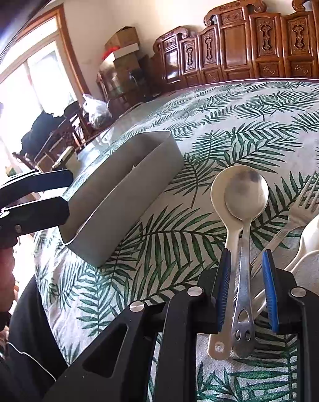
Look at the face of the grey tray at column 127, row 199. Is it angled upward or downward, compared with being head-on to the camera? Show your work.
Normal (right, down, forward): x=0.60, y=0.23, z=-0.76
Result: down
